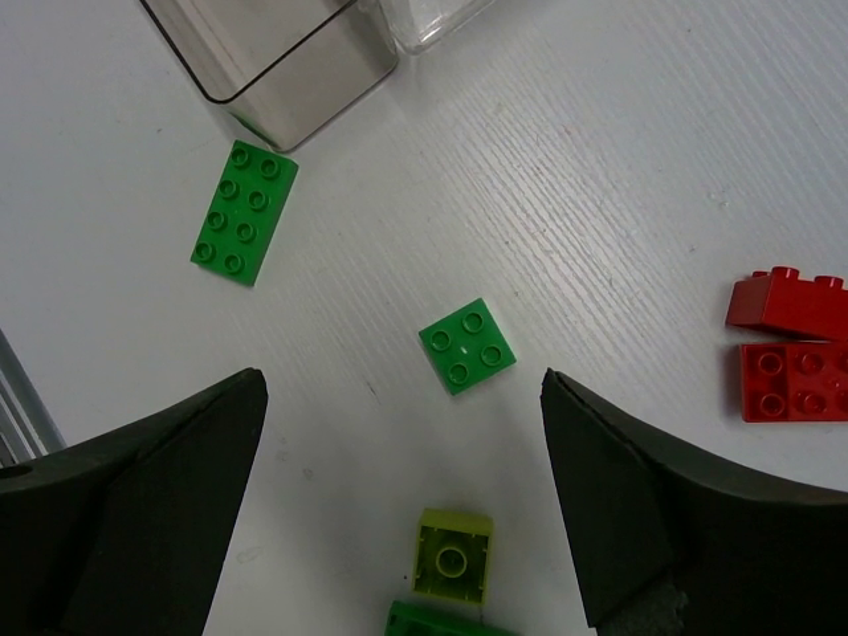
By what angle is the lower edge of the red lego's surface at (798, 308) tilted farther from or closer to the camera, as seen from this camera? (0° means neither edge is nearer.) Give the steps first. Normal (right, down, forward): x=-0.11, y=-0.05, z=-0.99
Result: Closer by 4°.
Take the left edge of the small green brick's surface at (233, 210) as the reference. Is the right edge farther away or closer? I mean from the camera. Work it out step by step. Normal (right, down, forward): x=-0.09, y=0.00, z=-1.00
Result: Closer.
